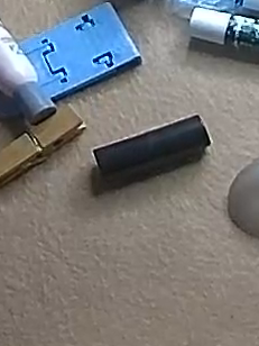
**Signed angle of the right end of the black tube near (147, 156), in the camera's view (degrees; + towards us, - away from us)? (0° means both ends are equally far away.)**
3

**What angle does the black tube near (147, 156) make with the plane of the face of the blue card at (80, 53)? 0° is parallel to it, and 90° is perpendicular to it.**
0°.

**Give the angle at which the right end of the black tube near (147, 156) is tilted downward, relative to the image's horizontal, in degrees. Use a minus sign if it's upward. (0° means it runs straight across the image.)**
-21

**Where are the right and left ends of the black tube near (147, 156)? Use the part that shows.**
(208, 132) and (86, 178)

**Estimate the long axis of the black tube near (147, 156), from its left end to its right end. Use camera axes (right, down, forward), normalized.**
x=0.92, y=-0.38, z=-0.08

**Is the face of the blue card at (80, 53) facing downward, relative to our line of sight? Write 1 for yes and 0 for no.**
0

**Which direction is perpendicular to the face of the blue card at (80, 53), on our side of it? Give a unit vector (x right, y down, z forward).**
x=-0.17, y=-0.23, z=-0.96

